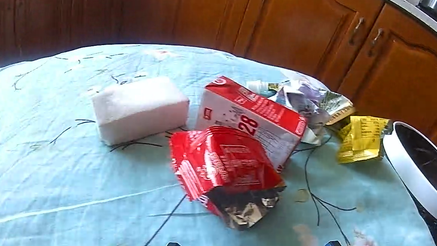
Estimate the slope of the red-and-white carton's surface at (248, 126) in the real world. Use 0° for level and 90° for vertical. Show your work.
Normal (right, down, forward): (-0.41, 0.37, -0.84)
Up: (0.18, -0.79, -0.59)
Result: 82 deg

